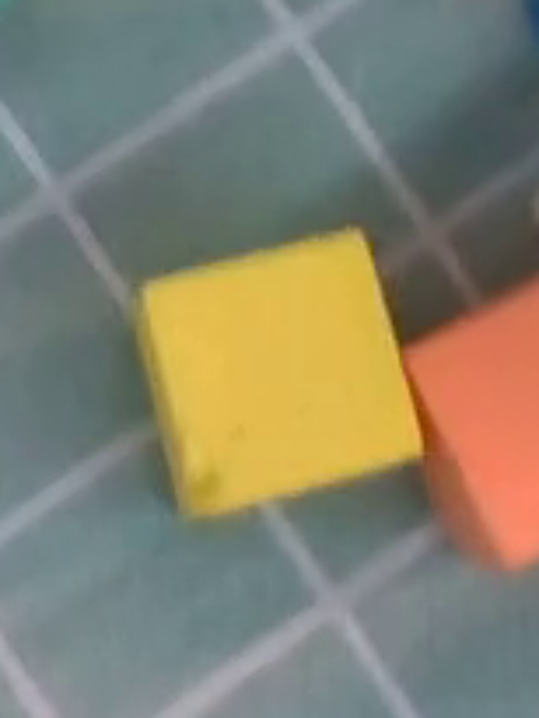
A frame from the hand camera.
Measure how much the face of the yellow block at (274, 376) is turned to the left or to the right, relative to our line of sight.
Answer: 3 degrees right
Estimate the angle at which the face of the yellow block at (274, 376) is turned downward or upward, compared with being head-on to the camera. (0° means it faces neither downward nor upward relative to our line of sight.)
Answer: 4 degrees up
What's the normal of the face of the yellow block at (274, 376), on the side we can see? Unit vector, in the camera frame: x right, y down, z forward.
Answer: (0.05, -0.08, -1.00)
